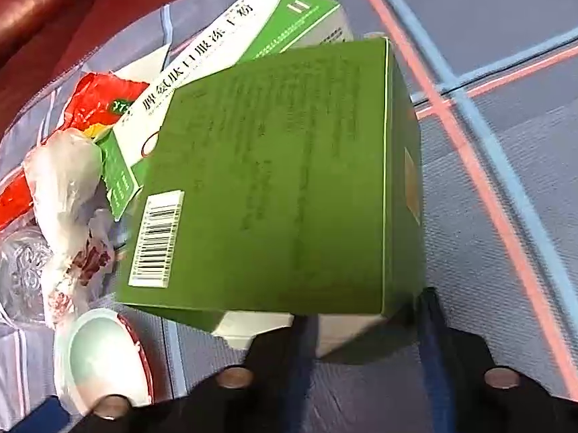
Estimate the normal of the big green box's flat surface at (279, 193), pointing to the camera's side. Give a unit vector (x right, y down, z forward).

x=-0.40, y=-0.35, z=-0.85

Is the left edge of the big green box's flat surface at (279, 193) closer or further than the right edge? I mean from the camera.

Further

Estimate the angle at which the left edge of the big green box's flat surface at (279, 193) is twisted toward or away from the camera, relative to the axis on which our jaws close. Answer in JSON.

{"direction": "away", "degrees": 13}

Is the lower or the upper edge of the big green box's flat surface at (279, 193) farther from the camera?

Upper

